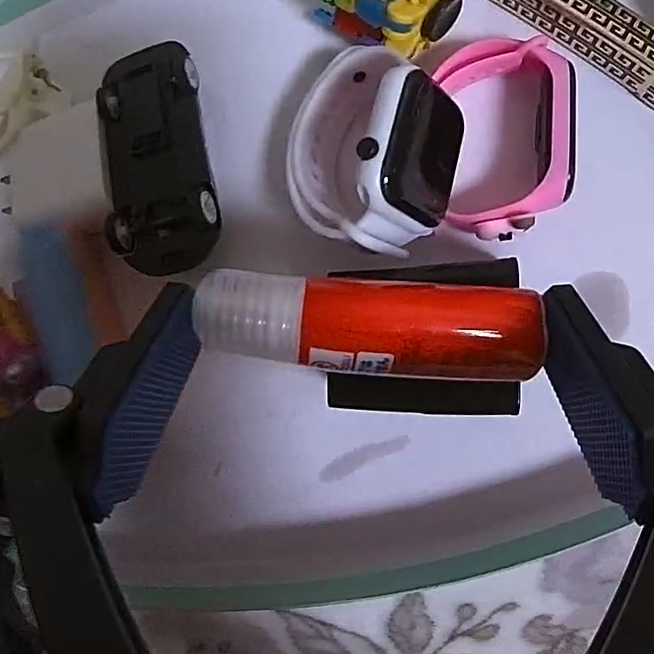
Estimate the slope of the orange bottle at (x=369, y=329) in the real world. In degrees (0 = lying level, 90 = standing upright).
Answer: 5 degrees
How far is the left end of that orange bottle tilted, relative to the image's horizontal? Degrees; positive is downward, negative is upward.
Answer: -6
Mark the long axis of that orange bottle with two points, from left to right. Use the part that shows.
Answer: (x=193, y=305) and (x=546, y=339)
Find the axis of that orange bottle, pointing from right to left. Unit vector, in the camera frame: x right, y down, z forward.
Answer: x=-0.99, y=-0.11, z=0.08
